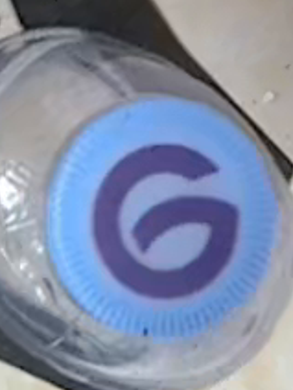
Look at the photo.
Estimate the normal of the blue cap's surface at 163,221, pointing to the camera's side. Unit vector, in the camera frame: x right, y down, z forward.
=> x=0.11, y=0.08, z=-0.99
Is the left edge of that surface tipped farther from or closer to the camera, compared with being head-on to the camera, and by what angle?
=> 7° closer.
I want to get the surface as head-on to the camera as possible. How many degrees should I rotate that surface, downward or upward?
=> Turn it 5° up.
